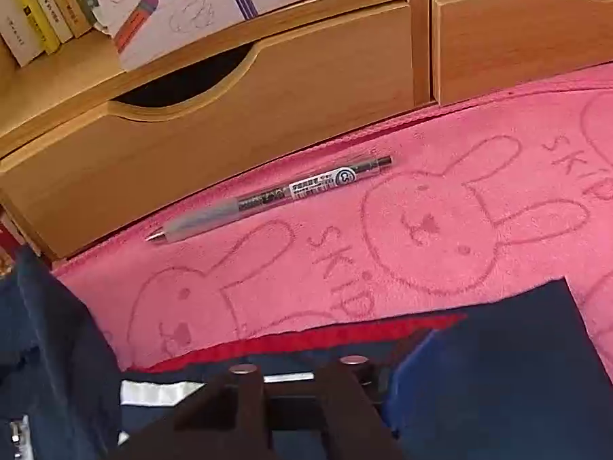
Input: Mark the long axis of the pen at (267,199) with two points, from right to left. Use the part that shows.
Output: (391,162) and (147,240)
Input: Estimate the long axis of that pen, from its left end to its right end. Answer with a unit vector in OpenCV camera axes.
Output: [0.95, -0.29, -0.05]
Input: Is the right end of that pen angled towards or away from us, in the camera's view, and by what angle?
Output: 6 deg towards
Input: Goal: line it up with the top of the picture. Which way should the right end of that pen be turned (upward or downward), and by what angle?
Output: Turn it 18 deg down
